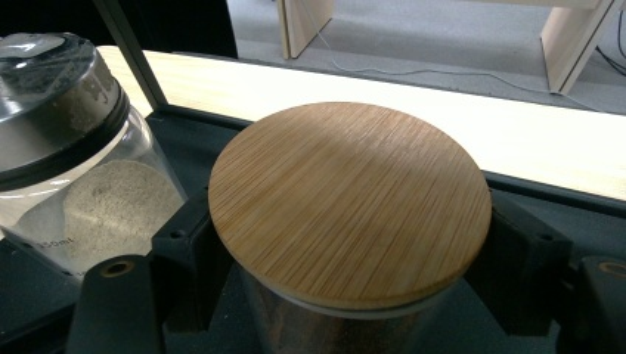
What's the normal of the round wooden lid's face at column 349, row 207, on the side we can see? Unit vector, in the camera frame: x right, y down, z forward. (0.01, -0.69, -0.73)
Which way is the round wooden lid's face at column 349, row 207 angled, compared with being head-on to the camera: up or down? up
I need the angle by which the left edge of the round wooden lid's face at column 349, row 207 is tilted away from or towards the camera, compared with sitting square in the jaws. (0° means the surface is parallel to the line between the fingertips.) 0 deg
